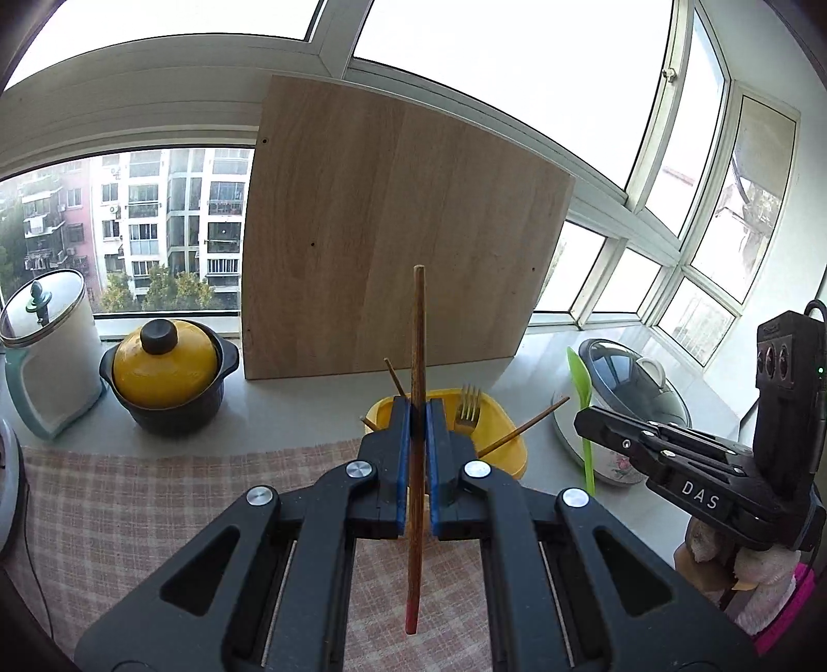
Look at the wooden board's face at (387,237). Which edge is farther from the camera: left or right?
Right
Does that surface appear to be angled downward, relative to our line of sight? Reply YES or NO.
YES
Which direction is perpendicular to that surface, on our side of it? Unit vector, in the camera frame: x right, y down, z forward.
(0.44, 0.51, -0.74)
